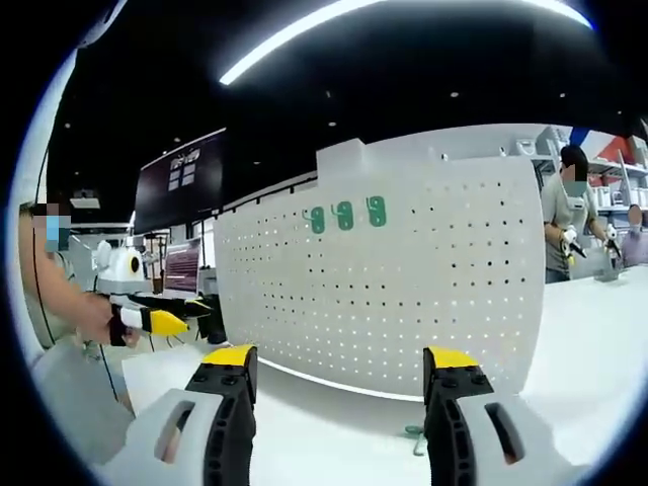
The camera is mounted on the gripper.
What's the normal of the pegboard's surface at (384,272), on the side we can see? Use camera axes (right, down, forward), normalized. x=-0.54, y=0.02, z=-0.84
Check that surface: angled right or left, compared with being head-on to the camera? left
